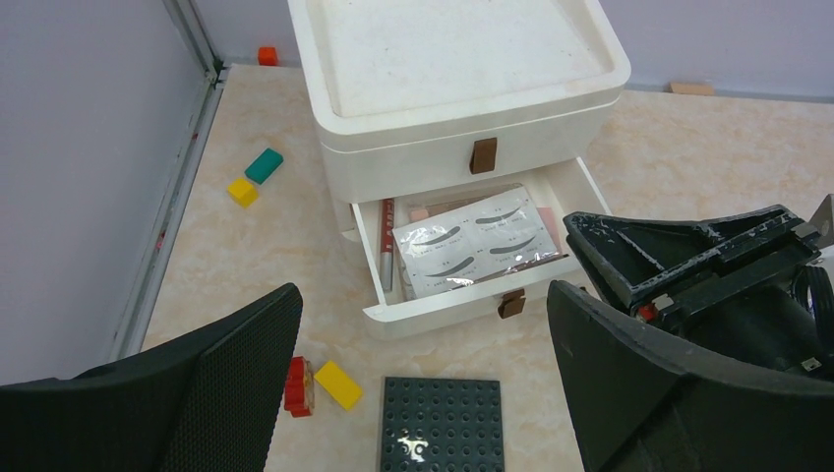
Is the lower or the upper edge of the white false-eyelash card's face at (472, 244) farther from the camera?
upper
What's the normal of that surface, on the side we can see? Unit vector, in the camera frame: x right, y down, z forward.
x=-0.02, y=-0.39, z=-0.92
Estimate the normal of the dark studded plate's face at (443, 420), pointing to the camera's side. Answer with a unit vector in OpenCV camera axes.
x=0.06, y=-0.46, z=-0.88
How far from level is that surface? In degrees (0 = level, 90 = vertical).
0 degrees
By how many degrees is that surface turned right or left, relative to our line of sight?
6 degrees right
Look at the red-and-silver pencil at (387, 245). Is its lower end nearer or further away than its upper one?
nearer
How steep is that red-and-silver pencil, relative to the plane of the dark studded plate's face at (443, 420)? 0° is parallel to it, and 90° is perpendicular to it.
3 degrees
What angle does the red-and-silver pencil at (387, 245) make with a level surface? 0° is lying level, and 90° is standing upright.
3 degrees
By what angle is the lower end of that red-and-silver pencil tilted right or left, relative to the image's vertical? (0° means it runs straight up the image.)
1 degree left
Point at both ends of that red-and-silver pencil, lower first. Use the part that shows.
(386, 291) and (387, 199)
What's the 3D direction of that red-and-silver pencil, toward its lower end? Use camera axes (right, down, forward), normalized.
x=0.01, y=0.91, z=-0.42
